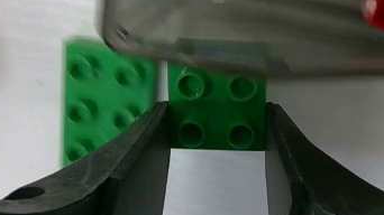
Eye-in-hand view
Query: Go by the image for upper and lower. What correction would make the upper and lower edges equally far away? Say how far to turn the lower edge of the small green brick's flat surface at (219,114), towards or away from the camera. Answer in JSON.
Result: {"turn": "towards", "degrees": 18}
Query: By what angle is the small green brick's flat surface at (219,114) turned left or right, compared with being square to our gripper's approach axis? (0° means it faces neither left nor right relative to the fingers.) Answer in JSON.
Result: {"direction": "right", "degrees": 2}
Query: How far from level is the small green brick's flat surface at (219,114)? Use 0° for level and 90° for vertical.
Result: 7°
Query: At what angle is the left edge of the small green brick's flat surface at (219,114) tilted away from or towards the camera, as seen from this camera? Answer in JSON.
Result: {"direction": "away", "degrees": 1}
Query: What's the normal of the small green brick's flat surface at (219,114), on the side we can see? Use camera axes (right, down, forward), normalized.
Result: x=-0.08, y=0.29, z=-0.95
